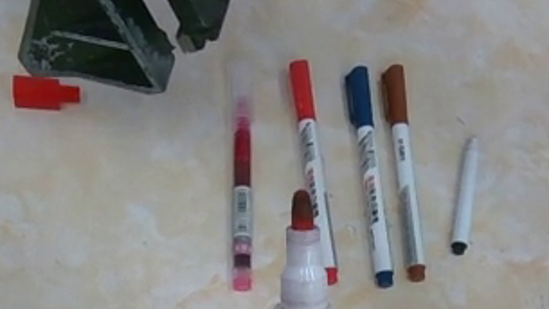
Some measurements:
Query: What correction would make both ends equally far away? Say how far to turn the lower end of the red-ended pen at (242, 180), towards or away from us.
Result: Turn it 32° away from us
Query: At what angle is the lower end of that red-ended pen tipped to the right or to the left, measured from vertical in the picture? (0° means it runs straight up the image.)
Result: 0°
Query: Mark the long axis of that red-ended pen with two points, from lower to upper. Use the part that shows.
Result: (243, 290) and (242, 63)
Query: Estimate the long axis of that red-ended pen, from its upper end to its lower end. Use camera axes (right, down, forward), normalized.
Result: x=0.02, y=0.83, z=-0.55
